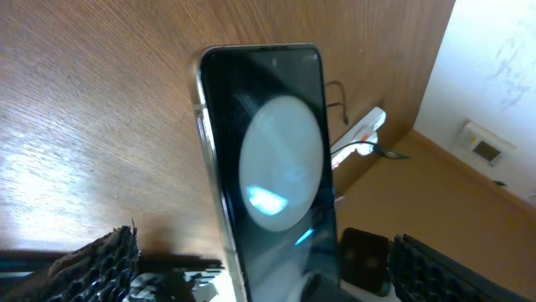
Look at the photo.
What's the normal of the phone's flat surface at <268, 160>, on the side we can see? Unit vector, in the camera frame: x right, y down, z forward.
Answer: [0.69, 0.10, -0.72]
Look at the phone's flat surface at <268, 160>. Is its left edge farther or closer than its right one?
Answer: Closer.
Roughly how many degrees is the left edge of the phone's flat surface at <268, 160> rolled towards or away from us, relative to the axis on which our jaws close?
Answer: 43 deg towards.
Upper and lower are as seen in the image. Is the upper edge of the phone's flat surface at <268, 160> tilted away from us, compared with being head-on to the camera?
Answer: Nope.
